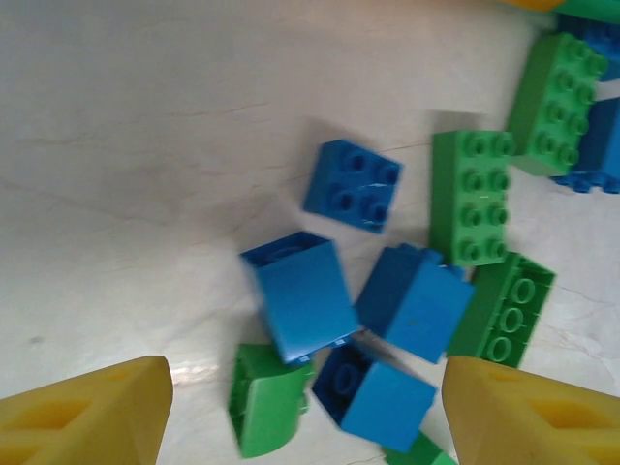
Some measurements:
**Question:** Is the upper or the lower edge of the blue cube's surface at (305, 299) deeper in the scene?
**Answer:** The lower edge.

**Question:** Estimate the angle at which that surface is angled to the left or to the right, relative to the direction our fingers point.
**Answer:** 20 degrees to the right.

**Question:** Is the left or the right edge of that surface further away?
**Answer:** The right edge.

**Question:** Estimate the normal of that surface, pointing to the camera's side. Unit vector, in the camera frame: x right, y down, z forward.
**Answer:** x=0.33, y=0.11, z=-0.94

